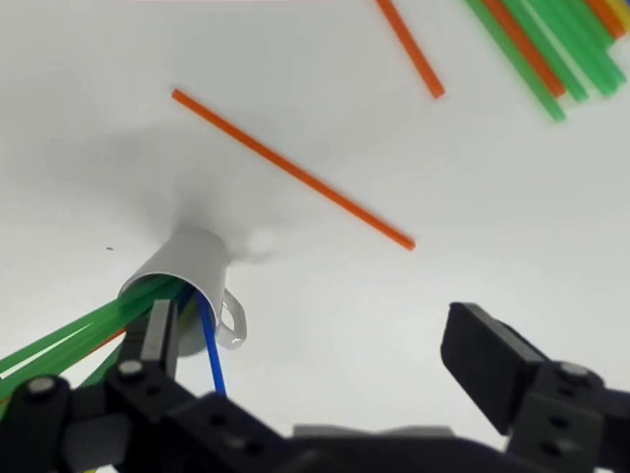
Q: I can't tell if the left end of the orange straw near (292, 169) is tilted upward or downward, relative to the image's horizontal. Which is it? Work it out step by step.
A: Ends: left (172, 92); right (414, 247)
Result: Upward.
